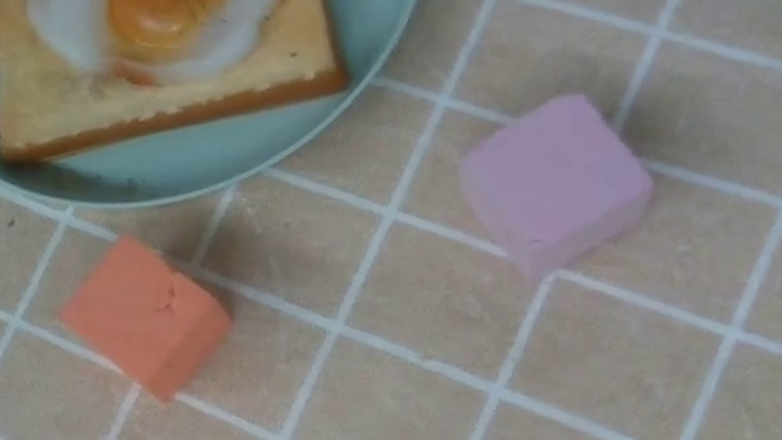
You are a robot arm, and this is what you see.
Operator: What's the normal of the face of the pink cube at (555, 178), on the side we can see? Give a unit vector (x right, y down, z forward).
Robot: [-0.05, -0.30, -0.95]
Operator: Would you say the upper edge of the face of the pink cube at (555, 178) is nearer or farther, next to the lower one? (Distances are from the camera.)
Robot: Farther
